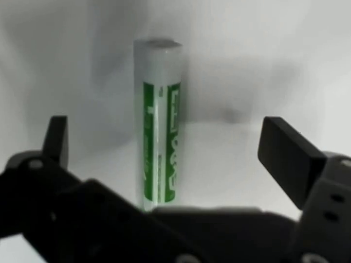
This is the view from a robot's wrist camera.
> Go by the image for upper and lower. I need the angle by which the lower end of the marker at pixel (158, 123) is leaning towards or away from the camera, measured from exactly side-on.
29 deg away
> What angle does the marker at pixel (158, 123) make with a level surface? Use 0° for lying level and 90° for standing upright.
3 deg
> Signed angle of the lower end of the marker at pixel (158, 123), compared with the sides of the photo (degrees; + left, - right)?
-1
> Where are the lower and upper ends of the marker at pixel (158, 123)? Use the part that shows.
(159, 210) and (156, 39)
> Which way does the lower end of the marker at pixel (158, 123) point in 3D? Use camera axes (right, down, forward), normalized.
(-0.01, 0.88, 0.48)
